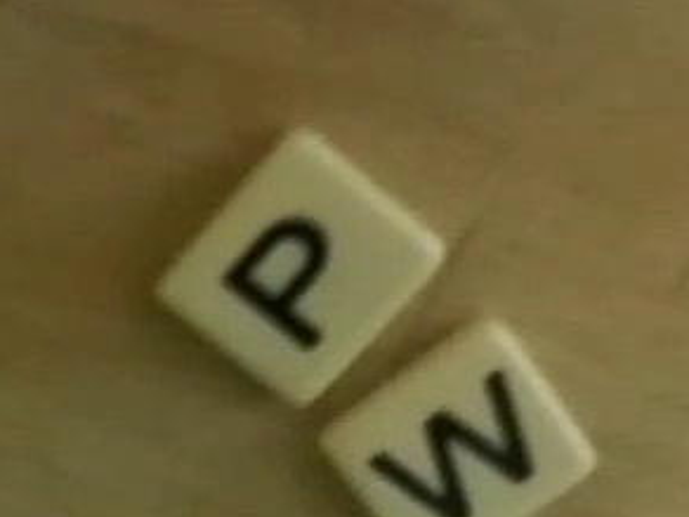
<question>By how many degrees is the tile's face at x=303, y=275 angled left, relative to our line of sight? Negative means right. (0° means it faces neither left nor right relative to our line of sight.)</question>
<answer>-16</answer>
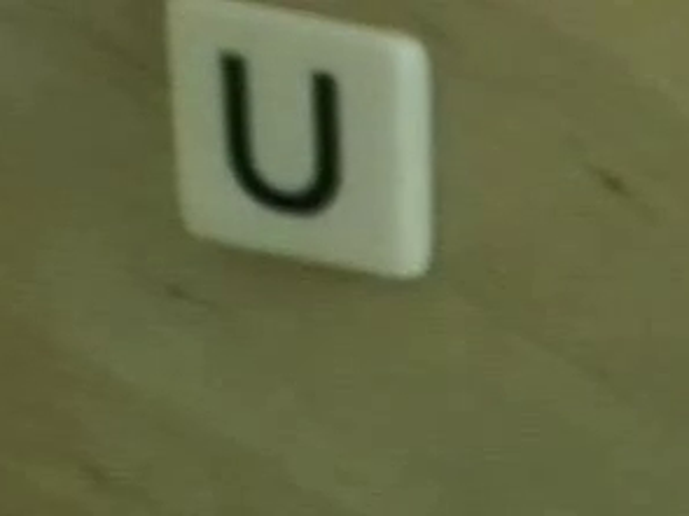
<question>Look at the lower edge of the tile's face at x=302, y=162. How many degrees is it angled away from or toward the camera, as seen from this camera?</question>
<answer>Away by 6 degrees.</answer>
